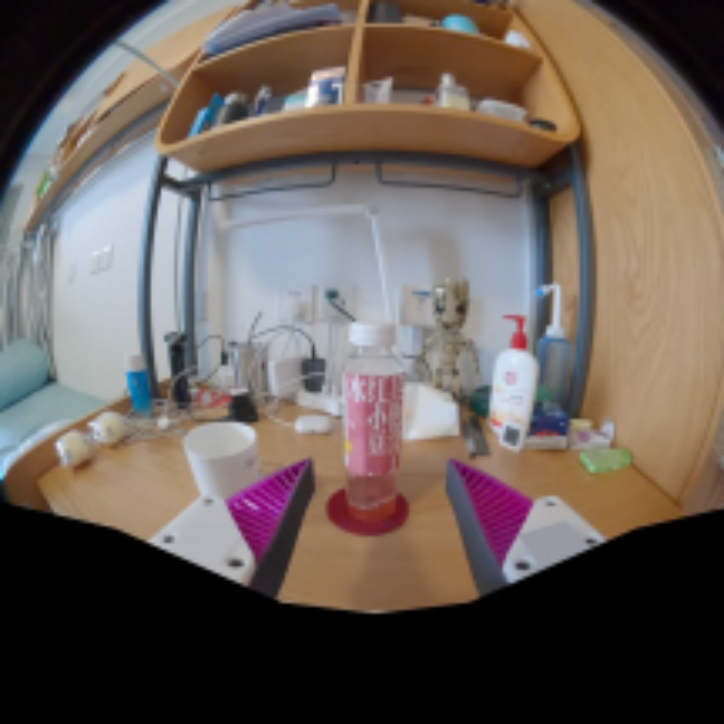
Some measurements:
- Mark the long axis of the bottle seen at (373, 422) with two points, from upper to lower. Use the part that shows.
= (376, 323) and (370, 521)
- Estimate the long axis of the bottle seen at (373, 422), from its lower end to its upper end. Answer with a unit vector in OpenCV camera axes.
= [0.02, -0.98, -0.20]
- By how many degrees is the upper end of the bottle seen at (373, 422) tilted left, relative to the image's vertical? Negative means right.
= -2
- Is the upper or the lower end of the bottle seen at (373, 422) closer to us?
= upper
